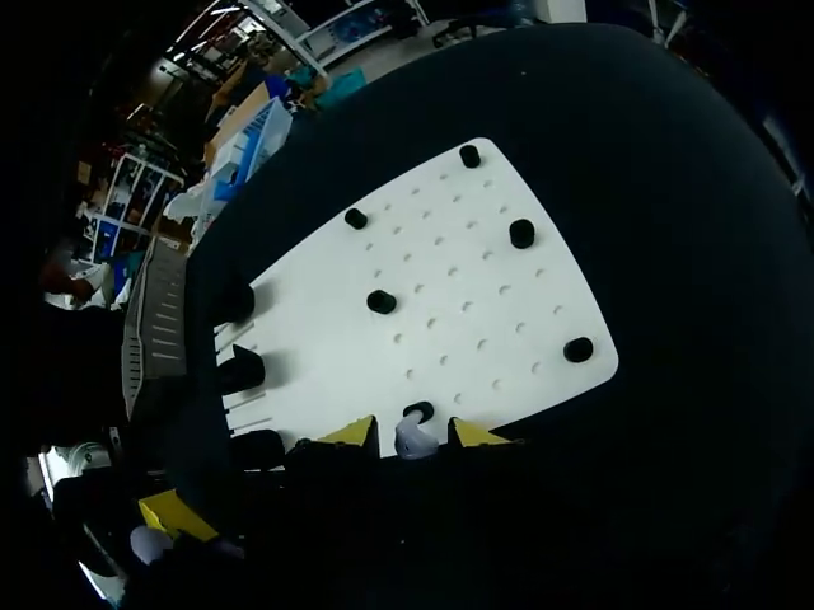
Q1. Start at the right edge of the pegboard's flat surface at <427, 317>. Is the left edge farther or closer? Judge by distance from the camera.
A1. Farther.

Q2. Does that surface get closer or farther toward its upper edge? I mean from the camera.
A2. Farther.

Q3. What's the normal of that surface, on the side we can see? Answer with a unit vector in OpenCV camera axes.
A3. x=-0.40, y=-0.18, z=-0.90

